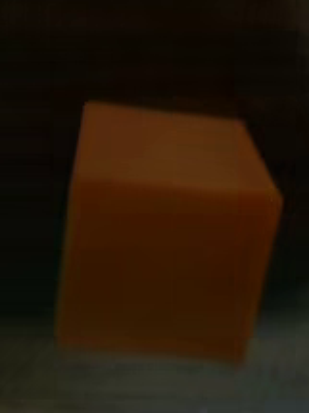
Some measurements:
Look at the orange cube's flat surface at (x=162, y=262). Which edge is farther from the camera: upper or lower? Lower.
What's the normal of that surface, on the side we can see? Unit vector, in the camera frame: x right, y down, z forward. [0.03, 0.38, -0.92]
